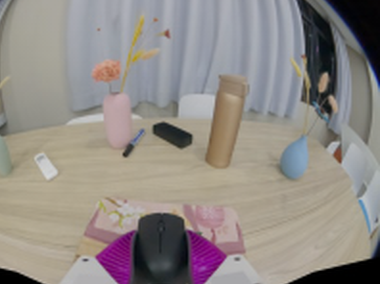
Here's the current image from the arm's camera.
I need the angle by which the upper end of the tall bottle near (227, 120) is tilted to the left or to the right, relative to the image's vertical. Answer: 11 degrees right.
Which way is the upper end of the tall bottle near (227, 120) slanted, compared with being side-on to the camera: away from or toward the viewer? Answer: Toward.
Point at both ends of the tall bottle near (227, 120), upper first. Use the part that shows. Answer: (234, 74) and (216, 167)
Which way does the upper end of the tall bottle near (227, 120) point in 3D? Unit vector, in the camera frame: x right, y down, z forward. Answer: [0.11, -0.87, -0.49]
